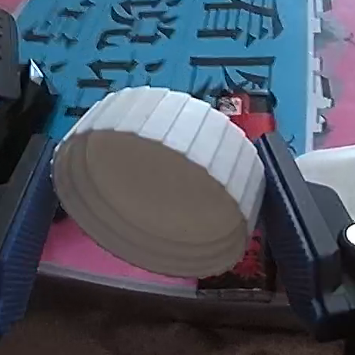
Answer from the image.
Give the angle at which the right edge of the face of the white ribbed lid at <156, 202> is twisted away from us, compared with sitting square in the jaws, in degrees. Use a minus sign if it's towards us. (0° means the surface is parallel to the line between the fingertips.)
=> -19
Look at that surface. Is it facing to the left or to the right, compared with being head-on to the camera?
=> to the left
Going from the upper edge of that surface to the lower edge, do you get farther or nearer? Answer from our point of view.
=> farther
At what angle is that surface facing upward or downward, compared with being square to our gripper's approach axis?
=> 6° downward
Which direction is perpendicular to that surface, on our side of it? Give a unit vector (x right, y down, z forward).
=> [-0.30, 0.60, -0.74]
